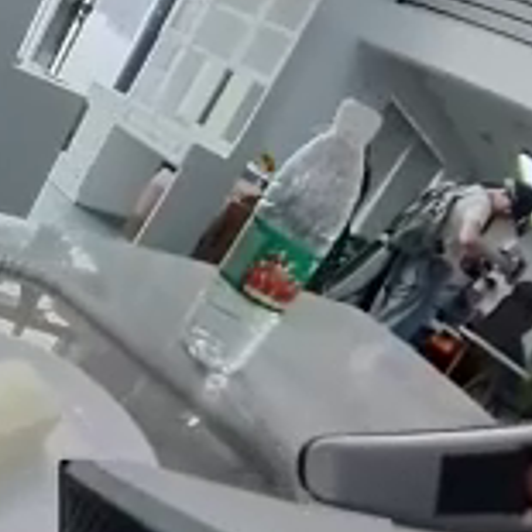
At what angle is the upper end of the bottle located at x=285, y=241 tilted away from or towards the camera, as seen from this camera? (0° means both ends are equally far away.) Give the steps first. Ends: upper x=365, y=107; lower x=198, y=366
Axis, lower to upper (right, down, forward): [0.55, -0.83, -0.07]
Result: Towards by 1°
